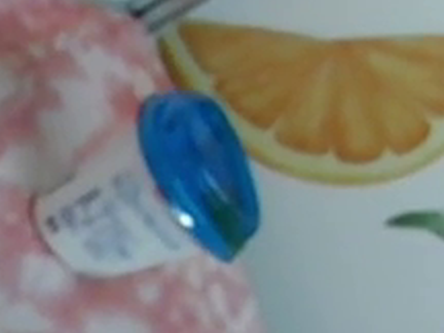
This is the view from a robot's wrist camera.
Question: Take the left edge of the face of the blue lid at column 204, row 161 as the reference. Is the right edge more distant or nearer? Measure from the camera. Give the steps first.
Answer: Normal (right, down, forward): (0.75, -0.37, -0.54)
Result: more distant

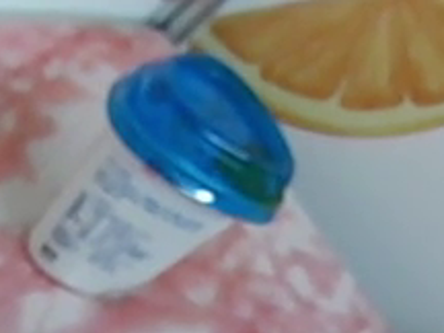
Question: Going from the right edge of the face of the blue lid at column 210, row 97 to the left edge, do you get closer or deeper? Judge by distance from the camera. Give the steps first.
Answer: Normal (right, down, forward): (0.55, -0.57, -0.61)
Result: closer

